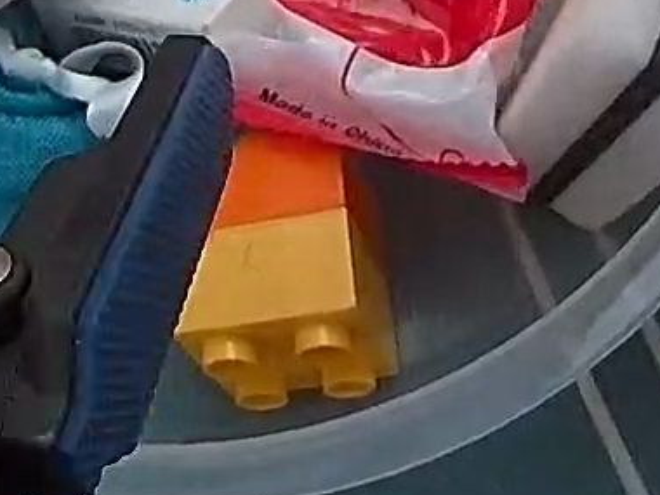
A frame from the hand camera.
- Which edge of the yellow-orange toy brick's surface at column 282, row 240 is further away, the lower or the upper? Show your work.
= Normal (right, down, forward): (-0.27, -0.42, -0.86)
Result: Upper.
